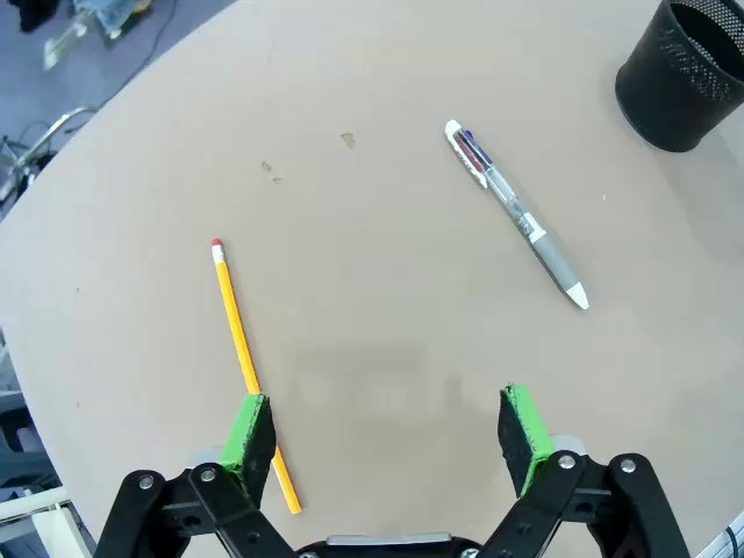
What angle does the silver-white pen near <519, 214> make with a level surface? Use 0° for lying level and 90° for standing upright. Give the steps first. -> Ends: lower <587, 309>; upper <444, 124>
Axis, upper to lower (right, down, forward): (0.55, 0.81, -0.21)
Up: (-0.14, -0.12, -0.98)
Result: 2 degrees
